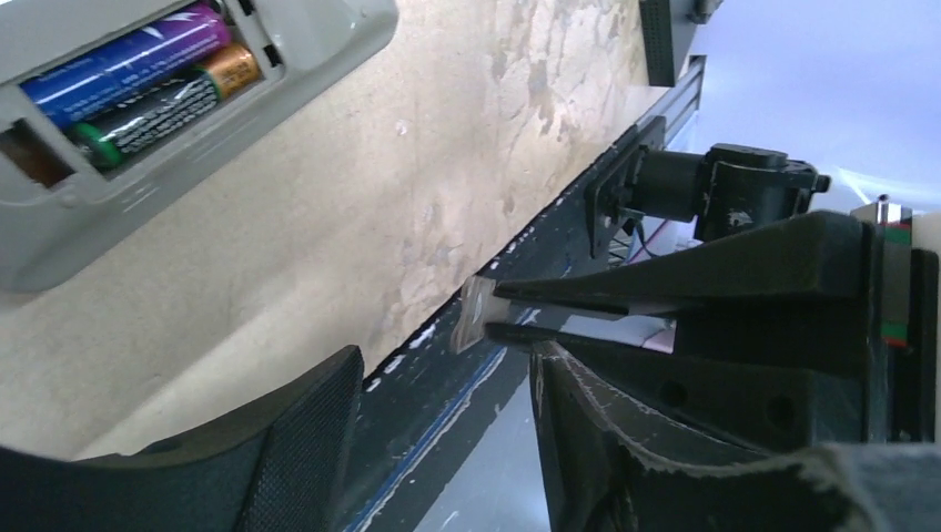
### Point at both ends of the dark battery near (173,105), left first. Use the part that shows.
(84,156) and (254,58)

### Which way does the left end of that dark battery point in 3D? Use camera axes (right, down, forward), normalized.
[-0.49, 0.67, -0.56]

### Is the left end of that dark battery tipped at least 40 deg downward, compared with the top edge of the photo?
No.

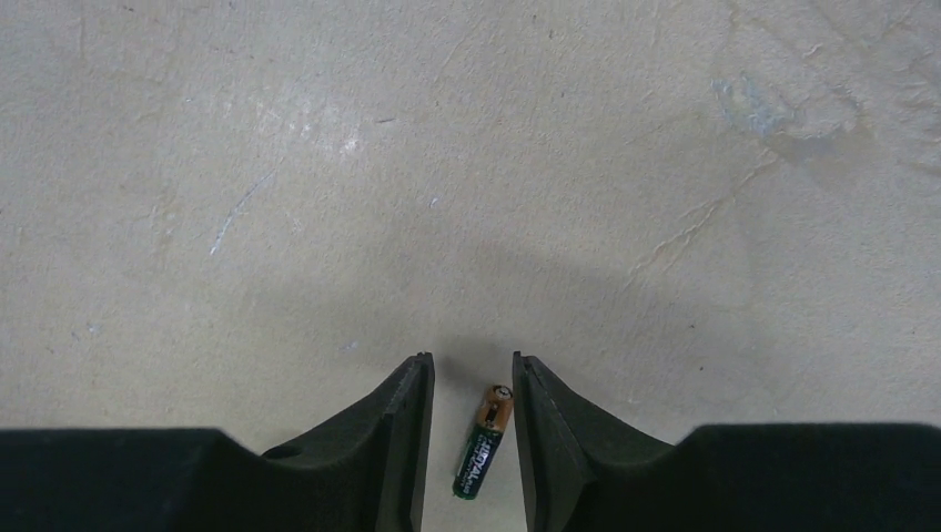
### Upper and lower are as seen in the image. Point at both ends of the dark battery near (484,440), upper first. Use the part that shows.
(505,386) and (462,498)

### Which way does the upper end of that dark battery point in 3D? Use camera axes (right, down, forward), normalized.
[0.32, -0.93, -0.17]

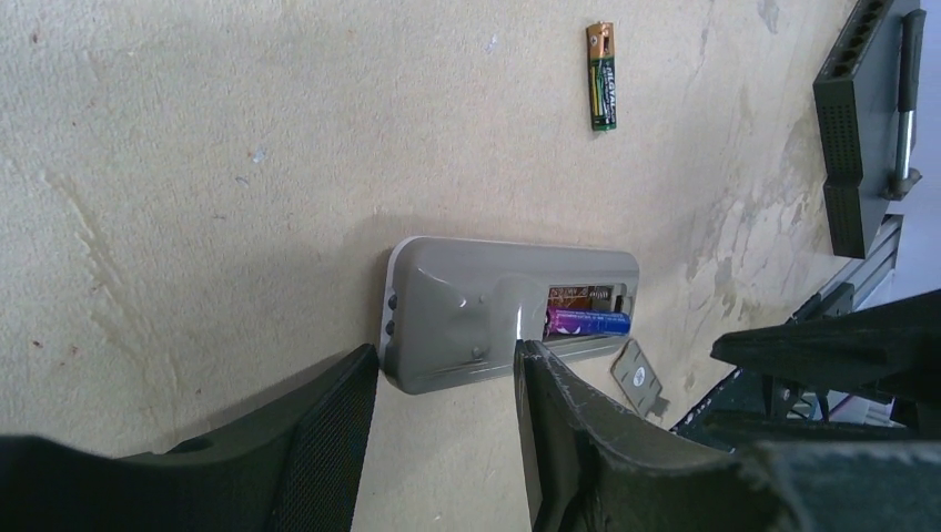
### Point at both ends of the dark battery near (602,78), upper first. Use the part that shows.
(598,22) and (605,130)

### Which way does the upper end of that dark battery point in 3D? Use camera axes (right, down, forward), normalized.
[-0.14, -0.94, -0.31]

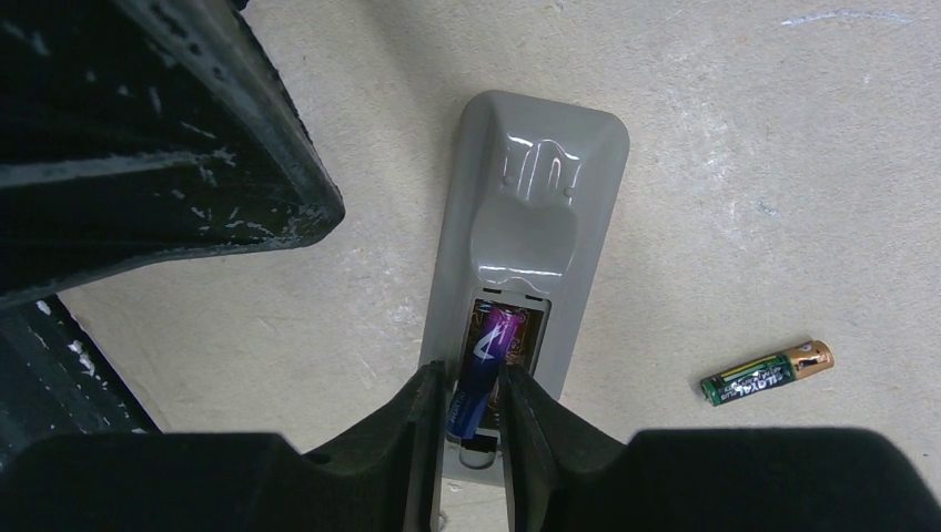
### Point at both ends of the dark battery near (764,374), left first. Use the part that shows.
(704,394) and (831,352)

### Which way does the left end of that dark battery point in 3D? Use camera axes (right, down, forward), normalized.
[-0.93, 0.35, 0.14]

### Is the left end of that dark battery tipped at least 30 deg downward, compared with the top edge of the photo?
No.

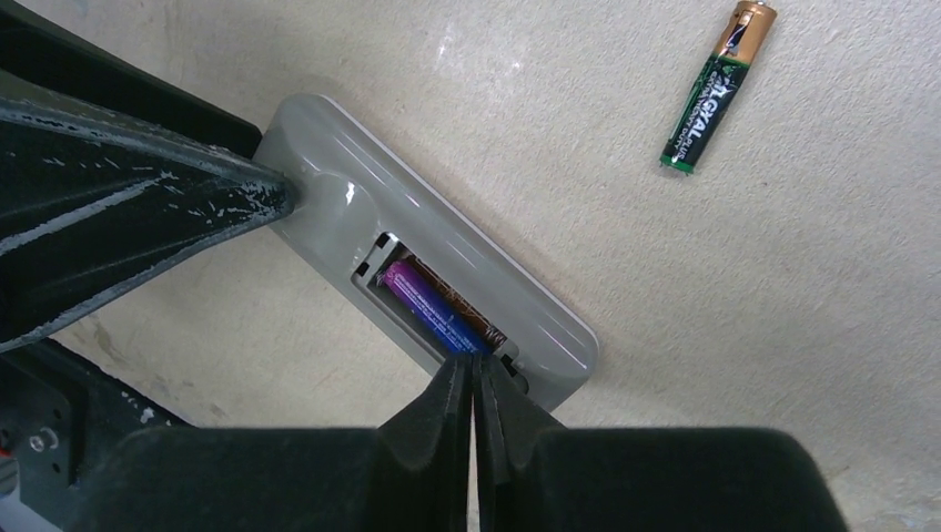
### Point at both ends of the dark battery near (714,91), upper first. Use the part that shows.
(761,1) and (674,168)

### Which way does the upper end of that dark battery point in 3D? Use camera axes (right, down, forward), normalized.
[0.35, -0.87, -0.34]

